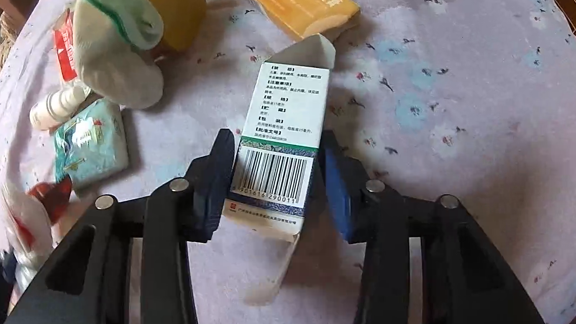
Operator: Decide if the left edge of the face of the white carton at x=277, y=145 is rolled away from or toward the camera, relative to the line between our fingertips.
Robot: Away from the camera
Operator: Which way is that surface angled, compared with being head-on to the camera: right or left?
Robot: Left
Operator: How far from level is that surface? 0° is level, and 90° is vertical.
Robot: 2°
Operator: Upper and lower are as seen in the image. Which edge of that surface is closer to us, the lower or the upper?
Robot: The lower edge
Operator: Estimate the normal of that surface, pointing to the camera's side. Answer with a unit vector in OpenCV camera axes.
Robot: (-0.14, -0.21, -0.97)
